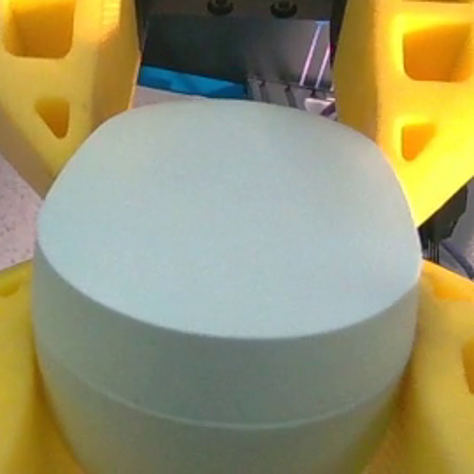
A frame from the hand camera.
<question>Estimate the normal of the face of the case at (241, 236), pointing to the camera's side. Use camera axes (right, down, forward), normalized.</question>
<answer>[0.08, -0.79, -0.61]</answer>
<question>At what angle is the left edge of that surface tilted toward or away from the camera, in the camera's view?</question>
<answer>8 deg toward.</answer>
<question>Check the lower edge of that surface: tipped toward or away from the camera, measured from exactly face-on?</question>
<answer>Toward.</answer>
